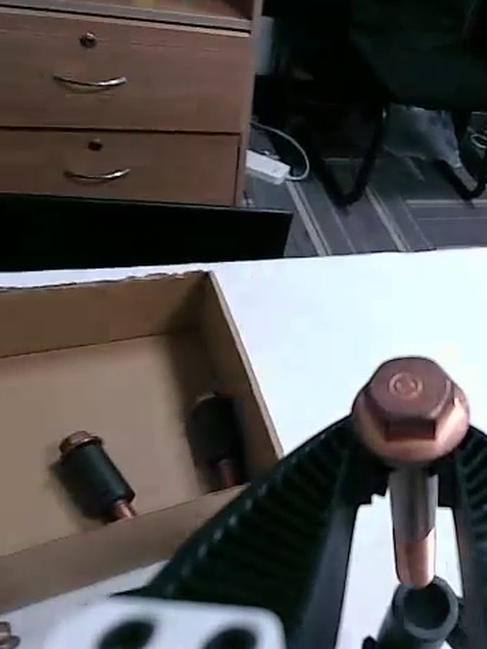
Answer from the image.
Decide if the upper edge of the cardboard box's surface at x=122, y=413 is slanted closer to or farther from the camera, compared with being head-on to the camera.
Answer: Farther.
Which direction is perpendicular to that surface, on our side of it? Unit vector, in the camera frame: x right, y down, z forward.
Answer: (0.06, -0.70, -0.72)
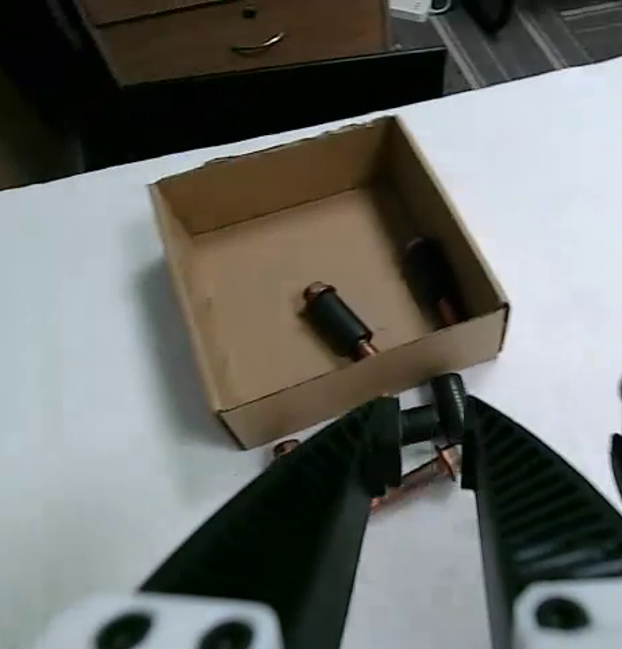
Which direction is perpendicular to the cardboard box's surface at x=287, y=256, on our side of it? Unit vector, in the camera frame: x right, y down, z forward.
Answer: (-0.16, -0.52, -0.84)
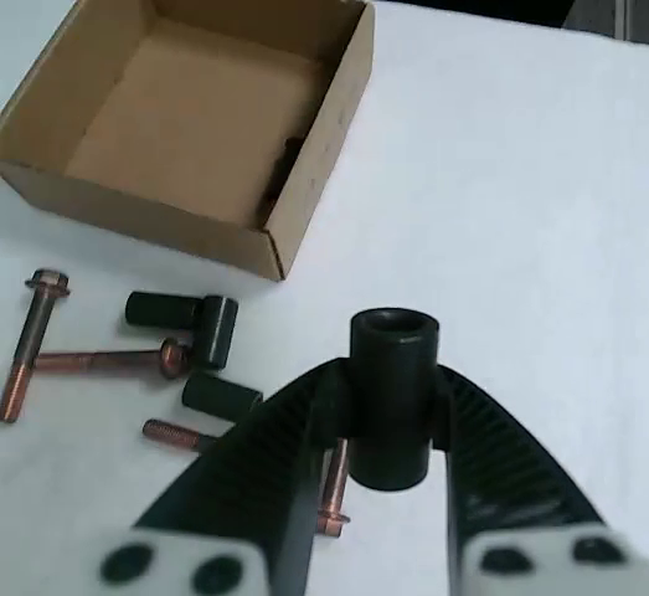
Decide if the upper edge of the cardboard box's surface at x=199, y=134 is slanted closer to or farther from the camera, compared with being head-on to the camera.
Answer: Farther.
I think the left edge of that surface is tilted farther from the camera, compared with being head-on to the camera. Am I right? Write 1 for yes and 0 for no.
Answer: 1
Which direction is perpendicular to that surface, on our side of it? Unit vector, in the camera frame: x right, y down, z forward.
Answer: (-0.08, -0.39, -0.92)
